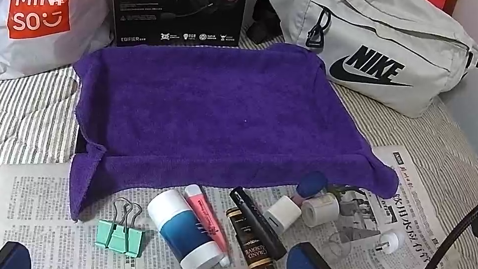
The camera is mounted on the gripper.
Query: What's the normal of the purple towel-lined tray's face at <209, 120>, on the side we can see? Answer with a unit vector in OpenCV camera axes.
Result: [0.20, -0.68, -0.71]
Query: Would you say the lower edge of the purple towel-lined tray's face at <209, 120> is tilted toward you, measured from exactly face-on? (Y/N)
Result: Y
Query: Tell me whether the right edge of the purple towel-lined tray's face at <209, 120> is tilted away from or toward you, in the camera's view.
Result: away from me
